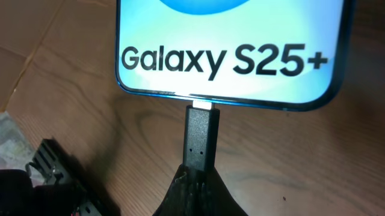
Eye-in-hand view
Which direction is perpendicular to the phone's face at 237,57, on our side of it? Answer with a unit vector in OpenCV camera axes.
[-0.38, 0.07, -0.92]
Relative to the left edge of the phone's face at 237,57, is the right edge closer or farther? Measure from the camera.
Closer.
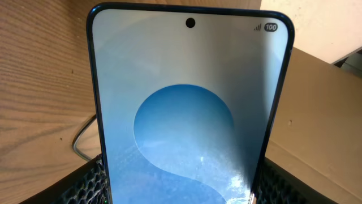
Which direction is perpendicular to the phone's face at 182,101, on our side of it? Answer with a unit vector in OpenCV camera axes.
[-0.02, 0.33, -0.94]
